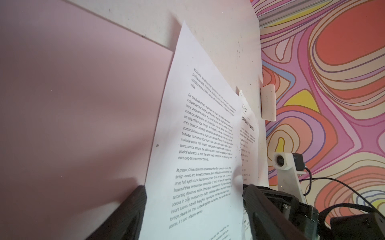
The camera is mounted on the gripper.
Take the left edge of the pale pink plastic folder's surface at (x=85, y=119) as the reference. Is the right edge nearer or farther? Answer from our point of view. farther
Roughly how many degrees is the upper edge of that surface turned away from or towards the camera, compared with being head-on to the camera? away by 1°
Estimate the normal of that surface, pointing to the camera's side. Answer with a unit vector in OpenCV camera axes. [0.80, -0.02, -0.60]
